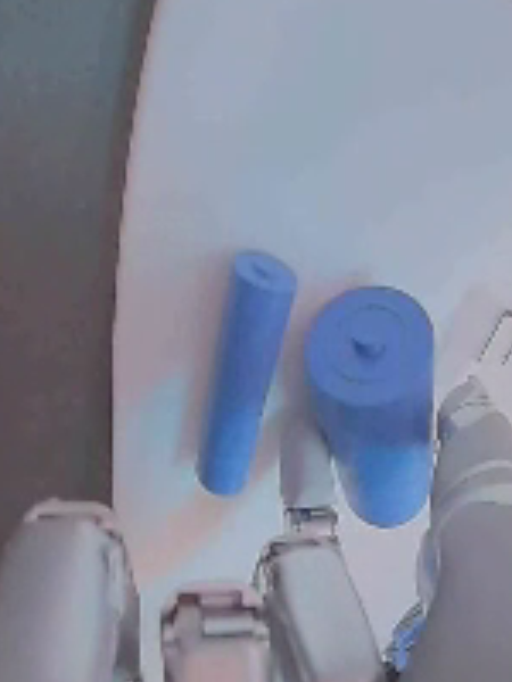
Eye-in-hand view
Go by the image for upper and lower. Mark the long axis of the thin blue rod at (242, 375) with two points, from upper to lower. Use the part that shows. (271, 256) and (218, 495)
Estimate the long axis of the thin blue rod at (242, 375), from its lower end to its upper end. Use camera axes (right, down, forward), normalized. x=0.24, y=-0.83, z=-0.50
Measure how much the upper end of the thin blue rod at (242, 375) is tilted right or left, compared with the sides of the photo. right by 13°
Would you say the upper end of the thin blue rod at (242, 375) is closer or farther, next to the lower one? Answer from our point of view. closer
